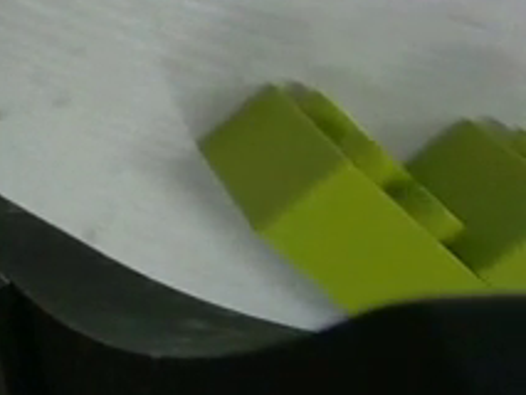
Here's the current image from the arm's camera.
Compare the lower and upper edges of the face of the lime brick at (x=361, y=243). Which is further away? the lower edge
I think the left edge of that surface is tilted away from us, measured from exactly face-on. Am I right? no
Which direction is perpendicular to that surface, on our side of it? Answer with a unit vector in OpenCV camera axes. x=0.30, y=0.53, z=-0.79
